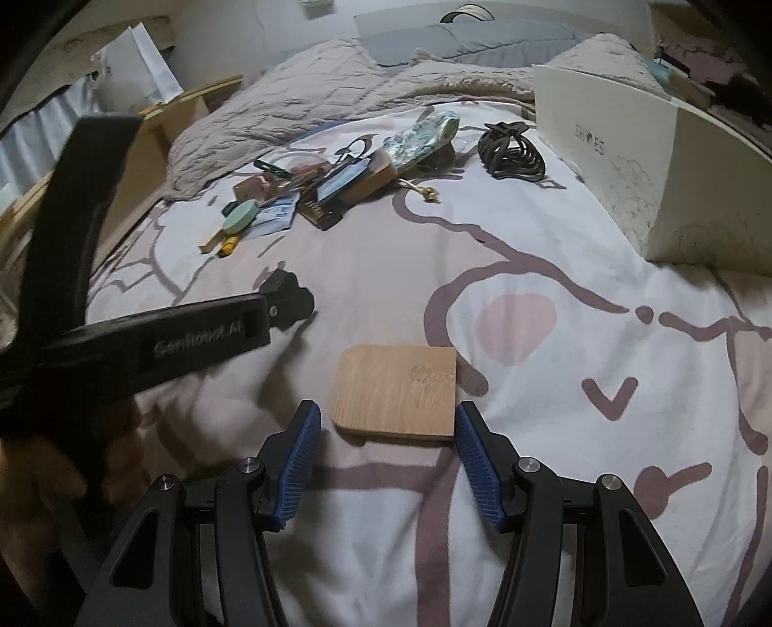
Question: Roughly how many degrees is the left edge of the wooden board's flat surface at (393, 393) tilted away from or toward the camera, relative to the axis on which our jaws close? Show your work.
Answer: Normal (right, down, forward): (-0.11, -0.72, -0.69)
Line between the fingertips: (1.00, 0.00, -0.01)
Result: 6 degrees away

